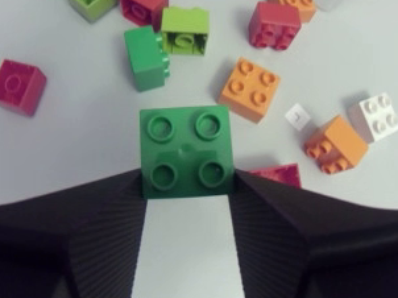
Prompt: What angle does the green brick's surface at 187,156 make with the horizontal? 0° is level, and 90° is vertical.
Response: 6 deg

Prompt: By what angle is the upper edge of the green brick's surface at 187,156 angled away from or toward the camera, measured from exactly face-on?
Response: 6 deg away from the camera

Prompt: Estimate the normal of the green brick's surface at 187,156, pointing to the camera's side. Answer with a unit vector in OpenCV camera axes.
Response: x=0.02, y=-0.13, z=-0.99

